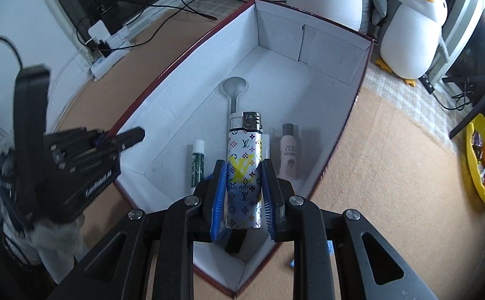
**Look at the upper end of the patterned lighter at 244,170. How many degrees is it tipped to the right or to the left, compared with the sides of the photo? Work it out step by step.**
Ends: upper 242,111; lower 245,228
Result: Left by 1°

